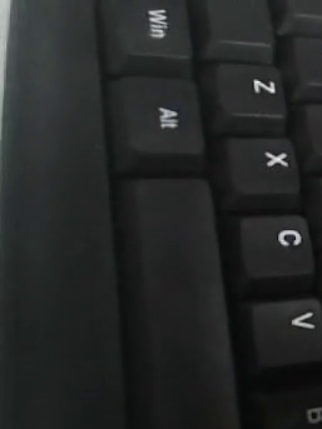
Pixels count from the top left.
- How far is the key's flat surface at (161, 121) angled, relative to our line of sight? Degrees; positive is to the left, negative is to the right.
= -1
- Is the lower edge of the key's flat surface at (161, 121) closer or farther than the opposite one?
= Closer.
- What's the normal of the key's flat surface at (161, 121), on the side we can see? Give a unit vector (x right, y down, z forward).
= x=-0.01, y=-0.42, z=-0.91
